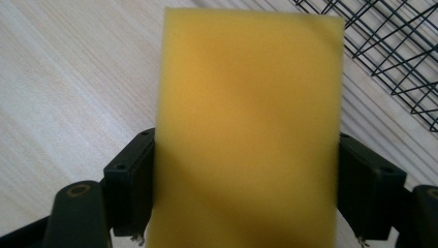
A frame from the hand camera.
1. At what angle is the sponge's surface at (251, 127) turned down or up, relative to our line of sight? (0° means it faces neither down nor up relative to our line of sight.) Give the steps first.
Normal (right, down, forward): [0.00, -0.01, -1.00]
Result: 0°
